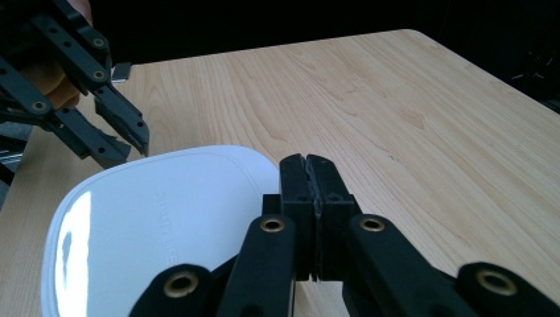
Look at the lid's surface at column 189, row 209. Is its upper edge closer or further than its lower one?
further
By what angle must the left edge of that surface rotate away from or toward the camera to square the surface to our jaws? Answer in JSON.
{"turn": "away", "degrees": 4}
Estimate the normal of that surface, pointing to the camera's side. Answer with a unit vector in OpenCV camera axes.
(0.08, -0.50, -0.86)
